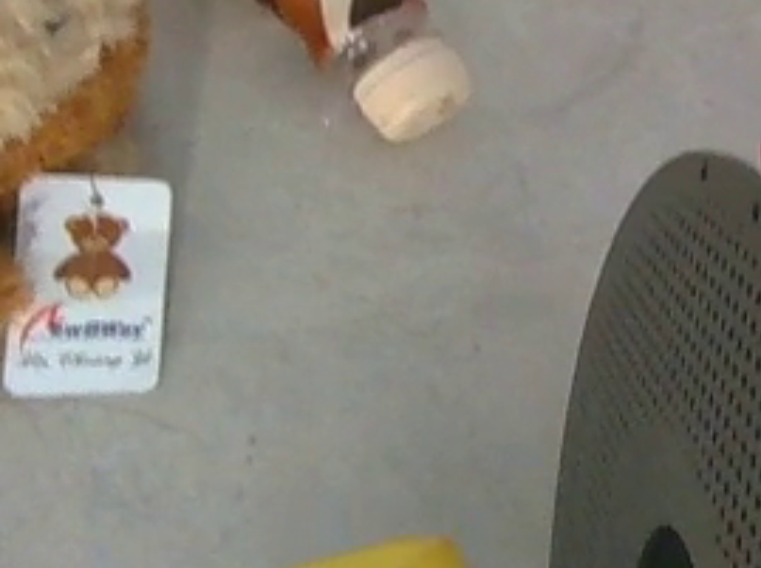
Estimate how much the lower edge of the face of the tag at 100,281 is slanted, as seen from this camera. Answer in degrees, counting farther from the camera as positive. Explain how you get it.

Normal (right, down, forward): [0.11, -0.03, -0.99]
Result: -2

